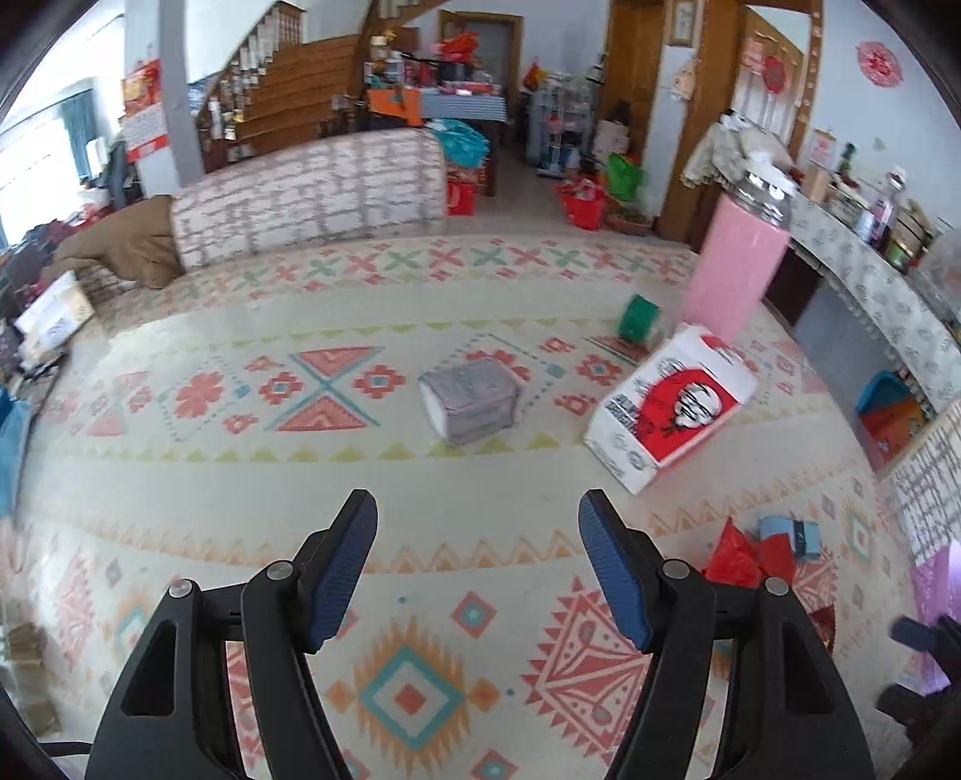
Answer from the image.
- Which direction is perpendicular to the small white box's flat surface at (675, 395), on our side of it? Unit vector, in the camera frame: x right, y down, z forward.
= [-0.11, -0.58, -0.81]
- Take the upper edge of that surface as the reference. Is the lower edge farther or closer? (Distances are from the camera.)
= closer
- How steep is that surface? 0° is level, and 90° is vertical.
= 11 degrees
